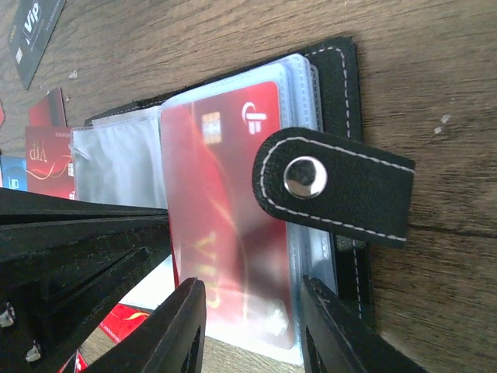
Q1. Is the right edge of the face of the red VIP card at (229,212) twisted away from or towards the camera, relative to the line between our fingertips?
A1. Towards.

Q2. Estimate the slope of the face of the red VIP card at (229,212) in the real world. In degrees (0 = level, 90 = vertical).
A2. 0°.

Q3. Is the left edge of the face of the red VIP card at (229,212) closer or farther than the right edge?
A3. Farther.

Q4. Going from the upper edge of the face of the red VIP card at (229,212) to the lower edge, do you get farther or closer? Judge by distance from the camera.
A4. Farther.

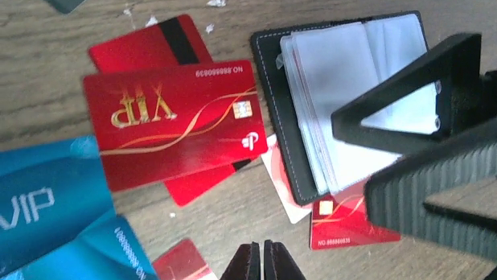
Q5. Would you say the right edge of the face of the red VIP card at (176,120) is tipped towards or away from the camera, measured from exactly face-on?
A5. Away.

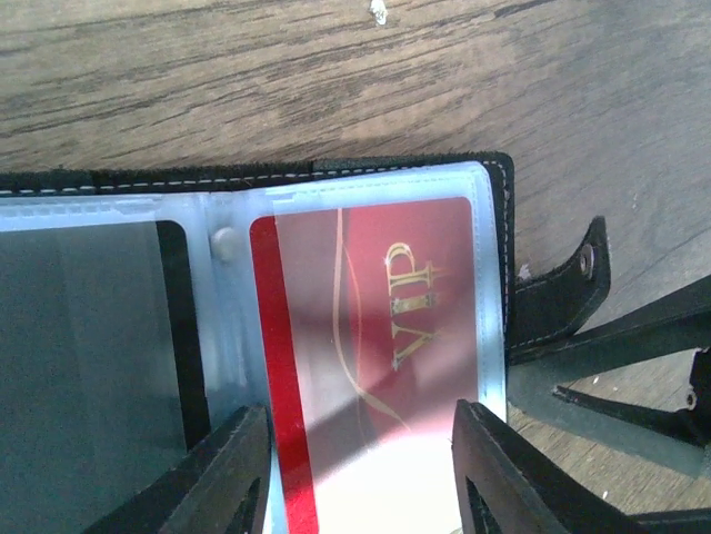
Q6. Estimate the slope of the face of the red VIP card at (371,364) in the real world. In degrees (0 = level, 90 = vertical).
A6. 1°.

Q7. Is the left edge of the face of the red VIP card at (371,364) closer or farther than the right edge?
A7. Closer.

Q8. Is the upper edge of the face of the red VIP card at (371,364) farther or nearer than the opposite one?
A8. Nearer.

